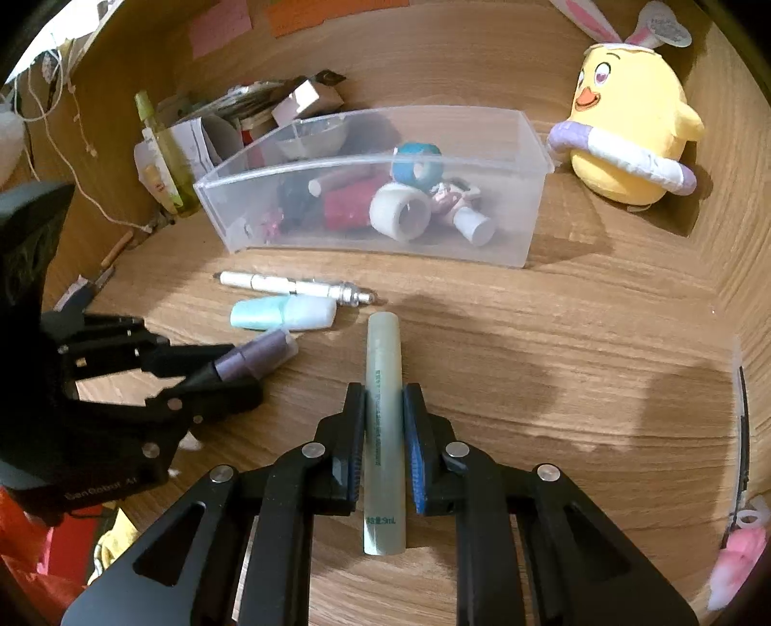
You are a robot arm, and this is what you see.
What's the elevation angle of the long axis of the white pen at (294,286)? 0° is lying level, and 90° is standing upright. 0°.
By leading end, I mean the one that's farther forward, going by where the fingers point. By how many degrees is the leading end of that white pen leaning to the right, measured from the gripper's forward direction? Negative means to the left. -69
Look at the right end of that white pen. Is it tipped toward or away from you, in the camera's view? Toward me.
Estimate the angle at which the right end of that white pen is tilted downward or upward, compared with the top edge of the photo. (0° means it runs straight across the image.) 8° downward.
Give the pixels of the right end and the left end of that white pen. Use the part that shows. (376,298) and (213,276)
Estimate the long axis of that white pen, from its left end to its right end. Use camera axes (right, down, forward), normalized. (0.94, 0.15, -0.32)
